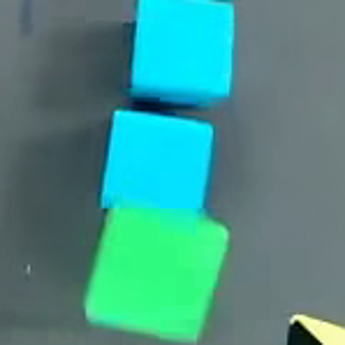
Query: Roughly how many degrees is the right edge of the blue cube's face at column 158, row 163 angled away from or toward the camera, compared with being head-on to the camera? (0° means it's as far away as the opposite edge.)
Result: Away by 5°
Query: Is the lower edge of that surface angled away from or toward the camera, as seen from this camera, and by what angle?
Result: 0°
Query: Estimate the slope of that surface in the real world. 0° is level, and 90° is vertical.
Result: 0°
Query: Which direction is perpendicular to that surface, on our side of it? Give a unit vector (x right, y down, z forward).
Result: (0.12, 0.03, -0.99)
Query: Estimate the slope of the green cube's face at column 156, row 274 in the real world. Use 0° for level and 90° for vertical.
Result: 1°
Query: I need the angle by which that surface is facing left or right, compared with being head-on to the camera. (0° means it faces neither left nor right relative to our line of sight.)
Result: Right by 4°
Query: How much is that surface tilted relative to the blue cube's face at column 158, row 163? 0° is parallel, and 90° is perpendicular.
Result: 1°
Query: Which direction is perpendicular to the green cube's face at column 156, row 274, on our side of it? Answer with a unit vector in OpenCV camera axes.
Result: (0.10, 0.03, -0.99)
